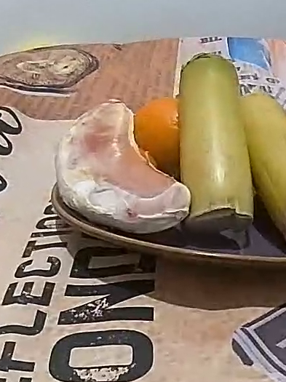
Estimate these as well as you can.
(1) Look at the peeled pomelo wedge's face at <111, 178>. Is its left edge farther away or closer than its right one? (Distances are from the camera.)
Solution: Farther away.
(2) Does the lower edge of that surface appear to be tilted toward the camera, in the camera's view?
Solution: Yes.
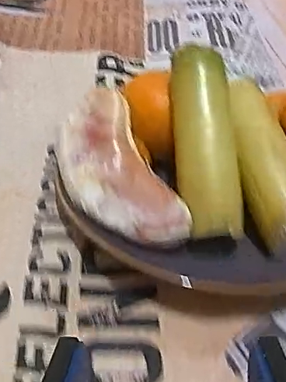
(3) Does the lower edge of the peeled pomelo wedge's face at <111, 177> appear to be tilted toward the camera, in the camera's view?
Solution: Yes.
